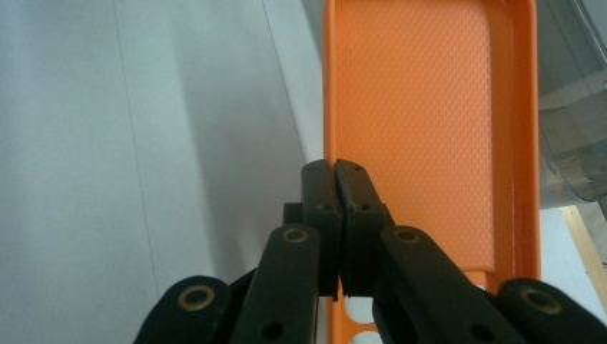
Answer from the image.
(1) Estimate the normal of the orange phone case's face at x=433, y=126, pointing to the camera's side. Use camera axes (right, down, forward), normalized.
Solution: (0.07, 0.04, -1.00)
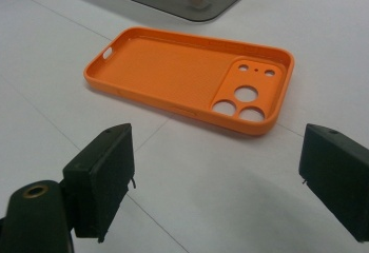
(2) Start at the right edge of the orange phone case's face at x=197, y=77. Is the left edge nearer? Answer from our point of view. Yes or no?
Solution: No.
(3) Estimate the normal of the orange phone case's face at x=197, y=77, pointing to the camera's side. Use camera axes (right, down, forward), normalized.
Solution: (-0.16, -0.56, -0.81)
